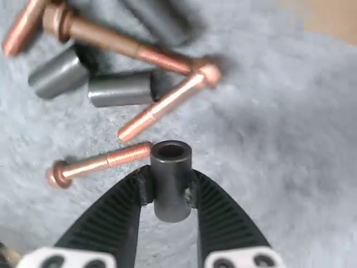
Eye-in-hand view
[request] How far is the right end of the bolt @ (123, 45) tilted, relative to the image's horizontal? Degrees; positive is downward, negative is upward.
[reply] 20
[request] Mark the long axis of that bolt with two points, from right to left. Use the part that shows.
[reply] (191, 70) and (43, 16)
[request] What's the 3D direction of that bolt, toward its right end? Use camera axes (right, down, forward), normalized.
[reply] [0.94, 0.29, 0.19]
